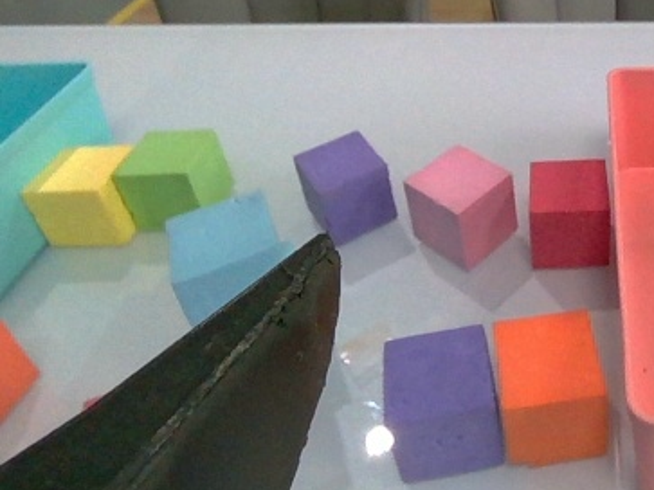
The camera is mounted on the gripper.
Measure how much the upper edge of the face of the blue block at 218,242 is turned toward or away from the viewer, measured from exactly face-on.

away from the viewer by 47 degrees

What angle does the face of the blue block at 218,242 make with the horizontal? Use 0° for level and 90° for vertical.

3 degrees

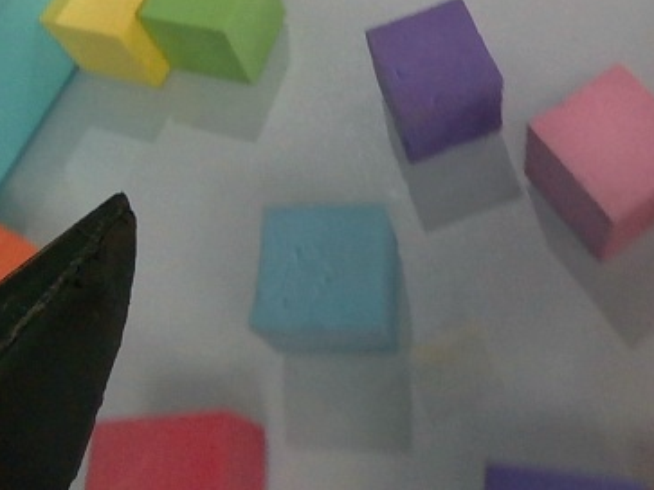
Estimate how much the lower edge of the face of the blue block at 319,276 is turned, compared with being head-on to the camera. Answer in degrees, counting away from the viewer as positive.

-17

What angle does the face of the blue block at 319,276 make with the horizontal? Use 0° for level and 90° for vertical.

0 degrees

